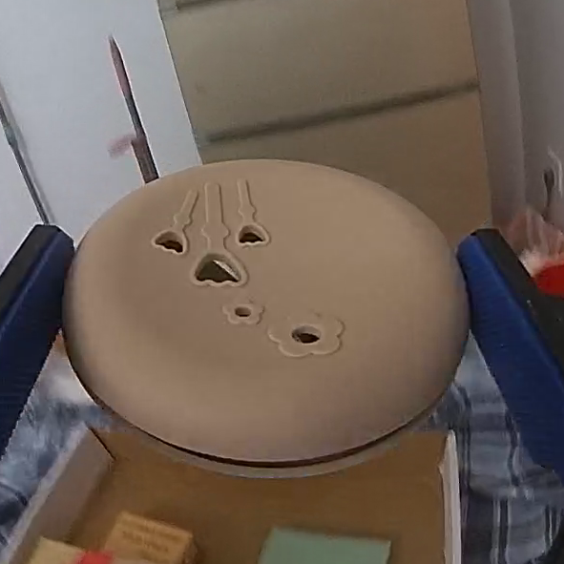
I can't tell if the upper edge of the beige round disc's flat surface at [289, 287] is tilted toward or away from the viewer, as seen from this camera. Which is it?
away
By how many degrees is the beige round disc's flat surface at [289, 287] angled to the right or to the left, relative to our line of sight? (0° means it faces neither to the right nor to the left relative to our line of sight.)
right by 5 deg
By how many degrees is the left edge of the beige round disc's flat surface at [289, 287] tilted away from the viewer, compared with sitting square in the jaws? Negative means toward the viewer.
-2
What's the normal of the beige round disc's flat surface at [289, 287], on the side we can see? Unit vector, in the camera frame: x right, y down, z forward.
(0.06, -0.64, -0.77)
